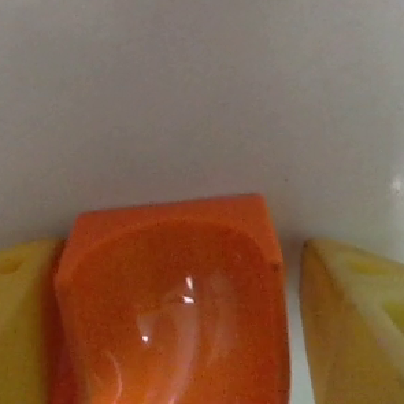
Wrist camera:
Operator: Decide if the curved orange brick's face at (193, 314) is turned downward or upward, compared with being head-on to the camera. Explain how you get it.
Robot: Normal (right, down, forward): [-0.01, 0.26, -0.97]
Result: downward
